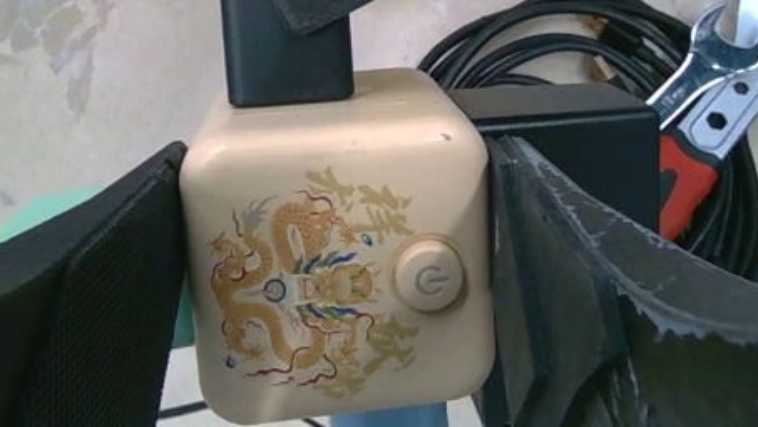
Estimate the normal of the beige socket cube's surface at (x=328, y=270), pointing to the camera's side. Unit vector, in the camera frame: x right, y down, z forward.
(0.09, 0.34, -0.94)
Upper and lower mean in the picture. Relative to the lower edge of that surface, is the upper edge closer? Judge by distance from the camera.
yes
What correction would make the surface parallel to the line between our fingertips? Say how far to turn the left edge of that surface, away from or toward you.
turn it away from me by 5°
